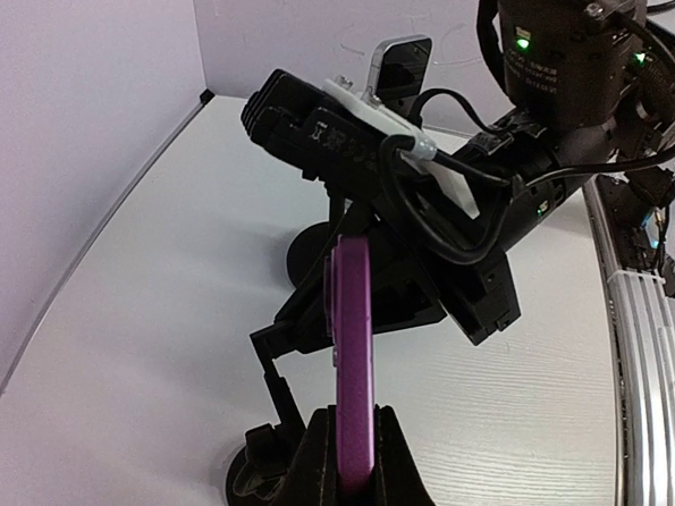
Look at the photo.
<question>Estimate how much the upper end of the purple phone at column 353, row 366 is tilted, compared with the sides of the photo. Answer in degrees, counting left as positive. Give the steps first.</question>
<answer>Ends: upper column 348, row 236; lower column 359, row 496
Result: 2</answer>
